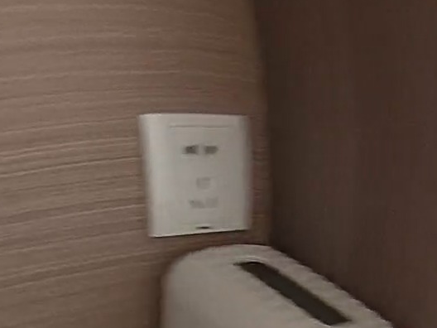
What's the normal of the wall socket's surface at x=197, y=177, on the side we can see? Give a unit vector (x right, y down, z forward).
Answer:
(0.58, 0.11, -0.81)
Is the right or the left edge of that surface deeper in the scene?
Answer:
the right edge
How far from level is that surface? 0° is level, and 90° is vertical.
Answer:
88 degrees
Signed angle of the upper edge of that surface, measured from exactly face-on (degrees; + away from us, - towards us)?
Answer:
-9
